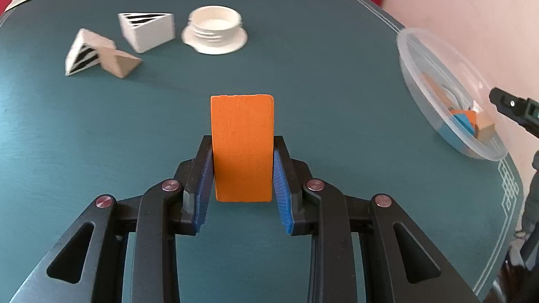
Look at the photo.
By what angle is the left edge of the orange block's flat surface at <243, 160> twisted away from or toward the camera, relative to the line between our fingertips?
Away by 1°.

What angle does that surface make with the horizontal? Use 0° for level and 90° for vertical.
52°.

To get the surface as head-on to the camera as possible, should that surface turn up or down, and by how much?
Turn it up by 27°.

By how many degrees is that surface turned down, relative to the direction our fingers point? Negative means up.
-8

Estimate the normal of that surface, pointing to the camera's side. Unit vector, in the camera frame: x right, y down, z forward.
(0.10, 0.41, -0.91)

